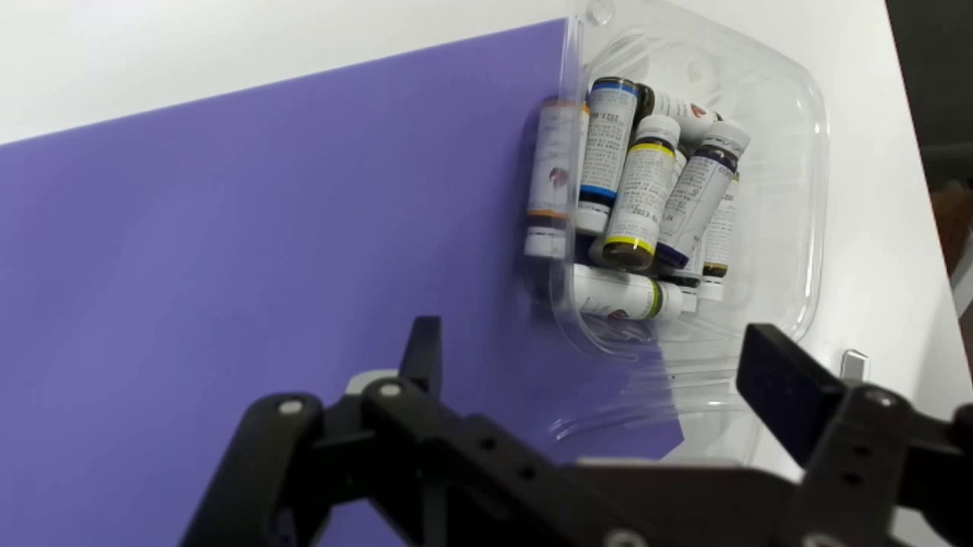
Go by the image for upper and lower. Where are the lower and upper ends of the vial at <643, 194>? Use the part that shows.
<624, 269> and <662, 115>
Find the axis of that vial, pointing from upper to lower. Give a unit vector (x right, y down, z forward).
[-0.30, 0.90, -0.31]
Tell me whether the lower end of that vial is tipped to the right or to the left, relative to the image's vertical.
To the left.
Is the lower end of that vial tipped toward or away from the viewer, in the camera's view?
Toward the viewer.
